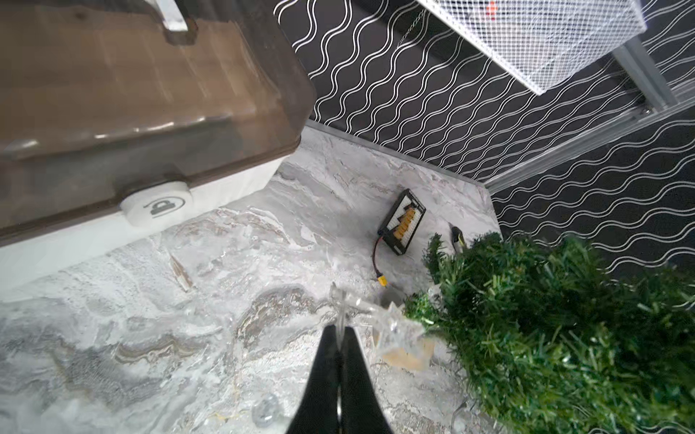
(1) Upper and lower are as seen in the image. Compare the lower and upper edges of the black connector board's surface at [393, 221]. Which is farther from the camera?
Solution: The upper edge.
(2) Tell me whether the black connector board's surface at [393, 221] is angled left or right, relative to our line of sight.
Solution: Right.
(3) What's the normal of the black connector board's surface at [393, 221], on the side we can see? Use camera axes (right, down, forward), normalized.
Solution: [0.51, -0.31, -0.80]
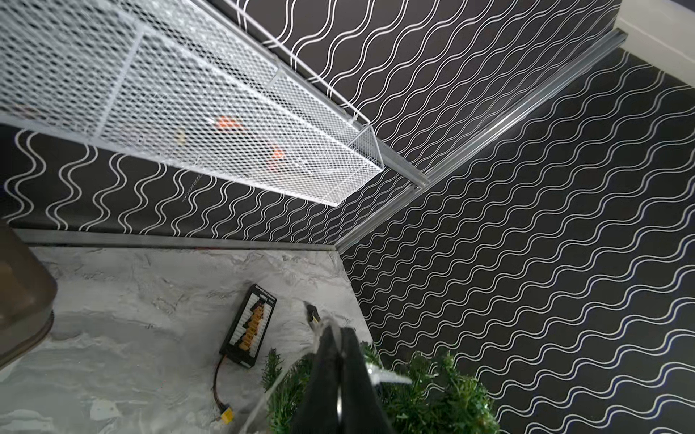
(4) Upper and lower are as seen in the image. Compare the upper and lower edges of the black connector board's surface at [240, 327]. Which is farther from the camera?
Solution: The upper edge.
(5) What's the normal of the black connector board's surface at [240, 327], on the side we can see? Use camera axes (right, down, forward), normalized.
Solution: [0.74, -0.52, -0.42]
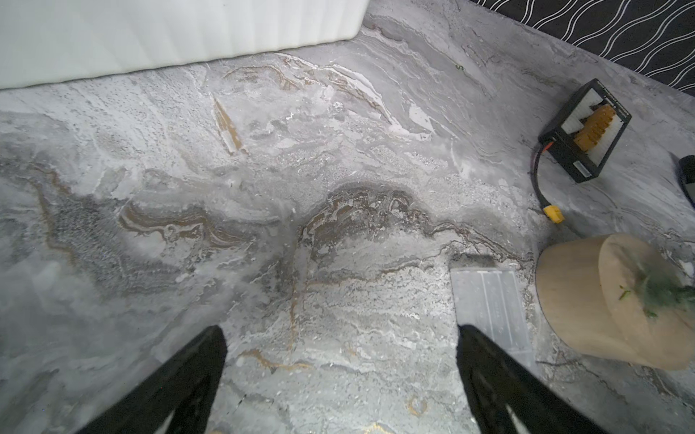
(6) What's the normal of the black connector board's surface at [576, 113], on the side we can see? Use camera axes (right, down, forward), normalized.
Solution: [0.25, -0.28, -0.93]
